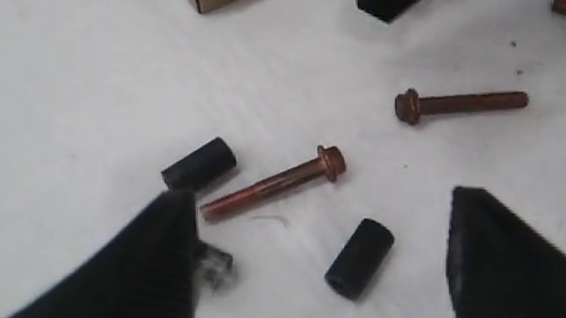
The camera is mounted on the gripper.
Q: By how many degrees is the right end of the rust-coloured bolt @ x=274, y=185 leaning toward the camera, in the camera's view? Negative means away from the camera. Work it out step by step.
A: Ends: right x=343, y=157; left x=202, y=216
Axis, left to right (right, down, forward): [0.92, -0.37, 0.10]
Result: -4
